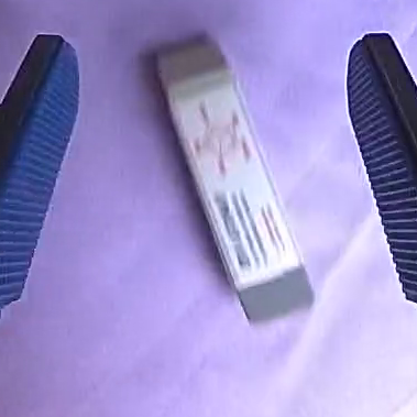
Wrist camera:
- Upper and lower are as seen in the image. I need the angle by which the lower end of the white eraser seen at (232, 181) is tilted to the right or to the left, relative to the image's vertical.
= 20 deg to the right
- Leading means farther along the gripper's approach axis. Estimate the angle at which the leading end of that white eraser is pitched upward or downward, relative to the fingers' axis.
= 49 deg upward
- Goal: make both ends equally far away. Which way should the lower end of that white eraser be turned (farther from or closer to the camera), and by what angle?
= 0 deg
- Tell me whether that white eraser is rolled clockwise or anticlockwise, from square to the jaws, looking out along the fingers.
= Anticlockwise
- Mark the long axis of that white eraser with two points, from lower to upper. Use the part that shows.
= (282, 315) and (184, 45)
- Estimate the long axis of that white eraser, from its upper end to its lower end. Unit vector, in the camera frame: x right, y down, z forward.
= [0.32, 0.95, 0.03]
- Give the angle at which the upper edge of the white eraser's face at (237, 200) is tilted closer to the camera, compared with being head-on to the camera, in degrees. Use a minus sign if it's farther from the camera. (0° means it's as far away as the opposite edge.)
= 1
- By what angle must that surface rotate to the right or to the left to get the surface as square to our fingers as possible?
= Turn it 2 deg to the left
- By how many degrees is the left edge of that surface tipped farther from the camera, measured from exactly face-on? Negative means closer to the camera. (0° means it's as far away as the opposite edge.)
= -4
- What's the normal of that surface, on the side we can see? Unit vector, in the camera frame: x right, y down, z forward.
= [0.02, 0.03, -1.00]
